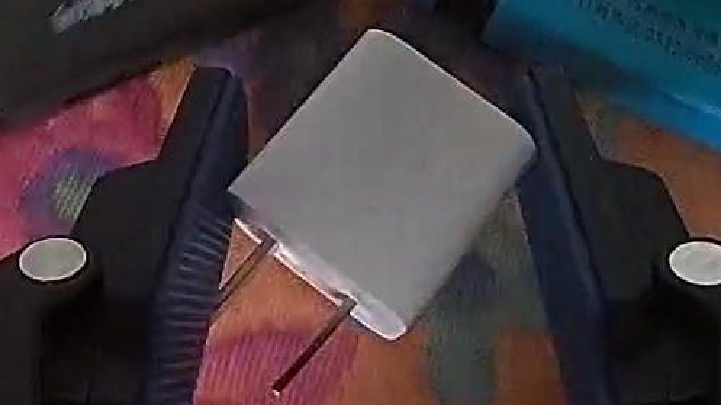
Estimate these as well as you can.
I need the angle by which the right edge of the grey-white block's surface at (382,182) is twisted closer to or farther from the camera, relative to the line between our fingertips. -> farther by 3 degrees
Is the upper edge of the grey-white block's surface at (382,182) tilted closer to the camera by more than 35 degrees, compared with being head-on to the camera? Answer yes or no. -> no
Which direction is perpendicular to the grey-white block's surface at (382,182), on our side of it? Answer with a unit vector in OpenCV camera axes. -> x=0.06, y=-0.28, z=-0.96
